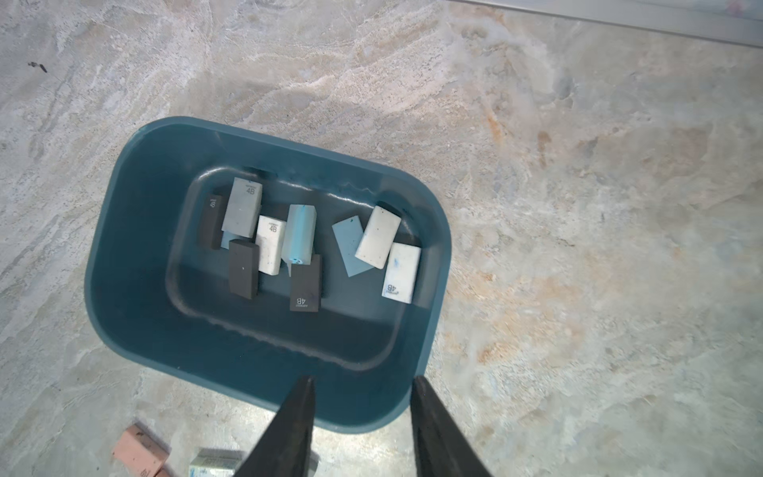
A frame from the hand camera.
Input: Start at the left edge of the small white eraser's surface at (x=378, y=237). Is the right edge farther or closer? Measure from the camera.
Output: Farther.
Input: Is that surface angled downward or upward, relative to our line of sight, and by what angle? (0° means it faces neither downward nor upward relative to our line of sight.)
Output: 8° up.
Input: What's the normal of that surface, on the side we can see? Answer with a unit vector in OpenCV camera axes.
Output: [0.25, -0.13, -0.96]
